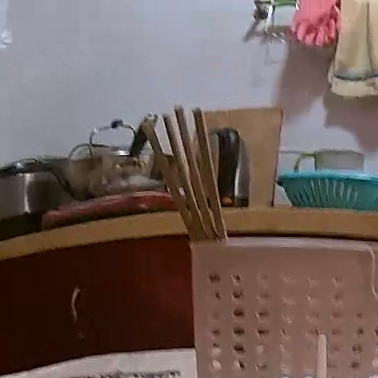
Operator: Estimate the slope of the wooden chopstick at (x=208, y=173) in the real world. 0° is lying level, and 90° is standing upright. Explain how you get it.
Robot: Ends: upper (x=197, y=107); lower (x=221, y=239)
Axis, lower to upper (right, down, forward): x=-0.22, y=-0.95, z=-0.22
Up: x=-0.01, y=-0.99, z=0.11
Result: 67 degrees
